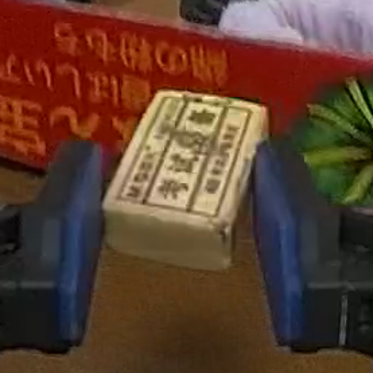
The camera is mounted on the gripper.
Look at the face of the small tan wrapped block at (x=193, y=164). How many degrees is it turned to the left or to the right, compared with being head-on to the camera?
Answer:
2 degrees to the right
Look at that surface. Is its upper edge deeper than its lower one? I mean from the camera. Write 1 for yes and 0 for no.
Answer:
1
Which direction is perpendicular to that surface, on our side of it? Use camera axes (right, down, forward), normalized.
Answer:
x=0.02, y=-0.77, z=-0.64
